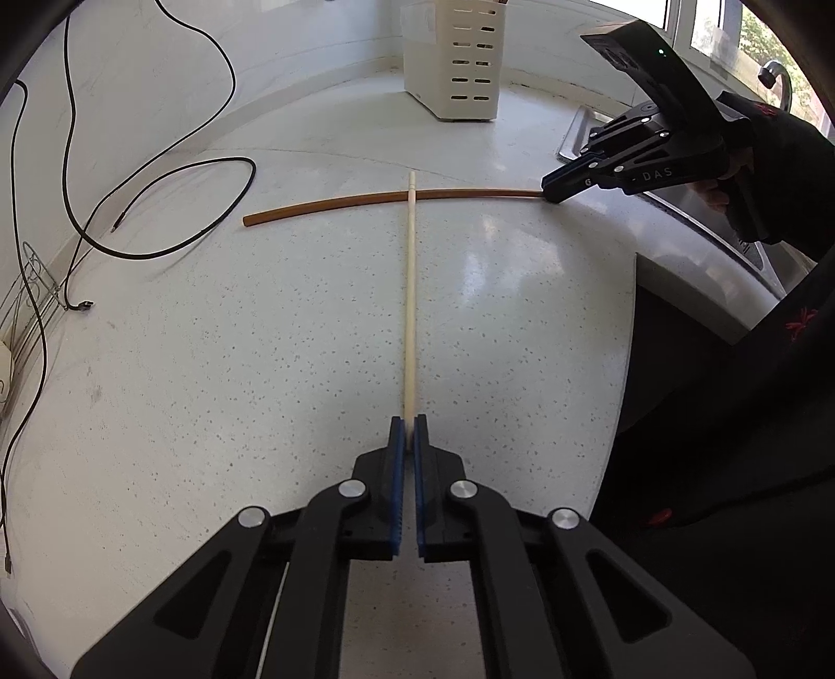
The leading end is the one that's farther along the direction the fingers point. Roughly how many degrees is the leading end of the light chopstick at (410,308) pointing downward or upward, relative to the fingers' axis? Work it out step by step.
Ends: upper (412,171); lower (409,447)
Axis, lower to upper (right, down, forward): (0.00, -0.85, 0.53)
Fingers: (-0.02, -0.23, 0.97)
Result: Up by 45 deg.

